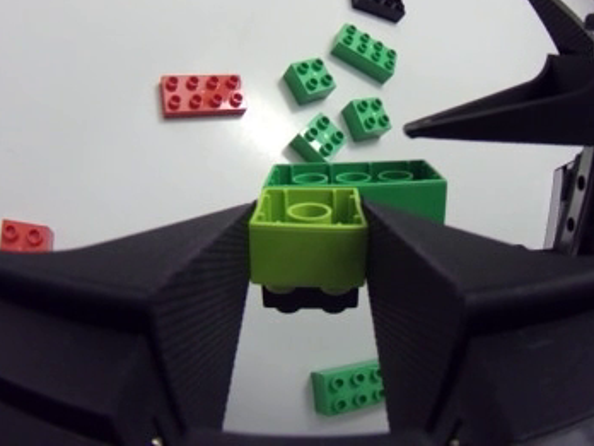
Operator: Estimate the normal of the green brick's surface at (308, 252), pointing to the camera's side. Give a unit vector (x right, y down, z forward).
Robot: [-0.07, 0.45, -0.89]
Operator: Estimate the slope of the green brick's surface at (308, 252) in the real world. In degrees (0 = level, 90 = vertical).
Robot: 49°
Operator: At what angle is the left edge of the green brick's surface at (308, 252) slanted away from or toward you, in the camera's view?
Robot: 3° away
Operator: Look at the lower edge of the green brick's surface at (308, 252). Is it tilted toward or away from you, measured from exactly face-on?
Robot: Away
